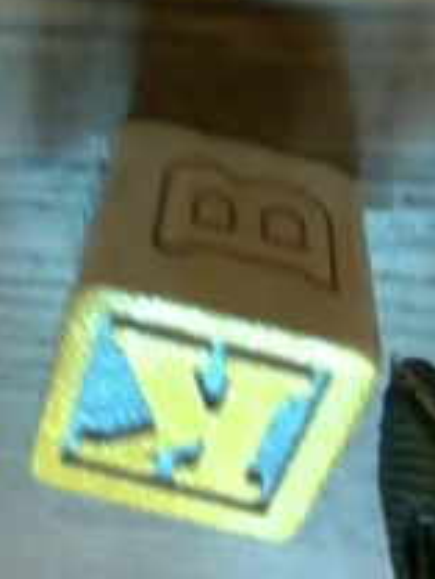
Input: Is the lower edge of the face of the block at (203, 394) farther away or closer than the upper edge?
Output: Farther away.
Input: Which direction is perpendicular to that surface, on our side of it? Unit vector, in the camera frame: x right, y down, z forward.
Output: (-0.03, 0.58, -0.81)
